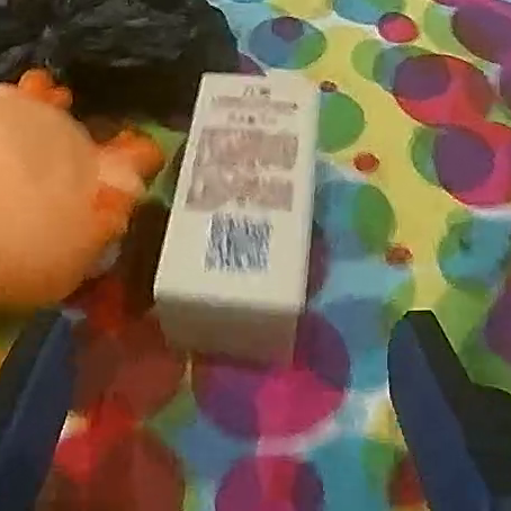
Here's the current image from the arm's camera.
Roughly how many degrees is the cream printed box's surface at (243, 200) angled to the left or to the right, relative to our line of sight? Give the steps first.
Normal (right, down, forward): [0.02, -0.49, -0.87]
Result: 0 deg
